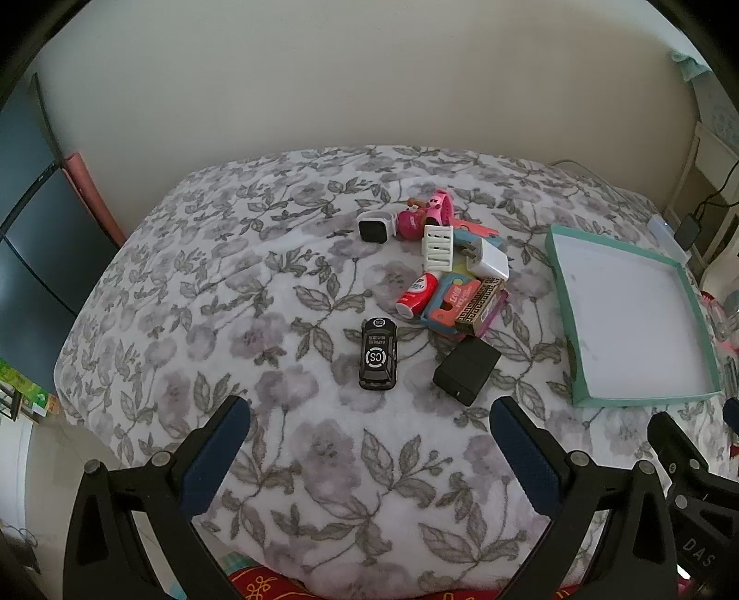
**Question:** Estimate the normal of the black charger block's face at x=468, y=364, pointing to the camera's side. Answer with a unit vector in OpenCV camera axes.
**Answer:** (-0.08, -0.66, -0.74)

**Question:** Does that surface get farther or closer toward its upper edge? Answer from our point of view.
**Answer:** Farther

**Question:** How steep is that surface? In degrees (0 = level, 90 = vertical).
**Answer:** 6 degrees

